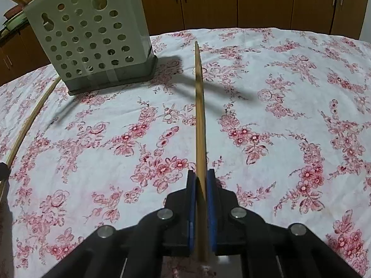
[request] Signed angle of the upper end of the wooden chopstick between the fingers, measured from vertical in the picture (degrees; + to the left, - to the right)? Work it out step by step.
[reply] Ends: upper (197, 41); lower (204, 262)
Result: 2
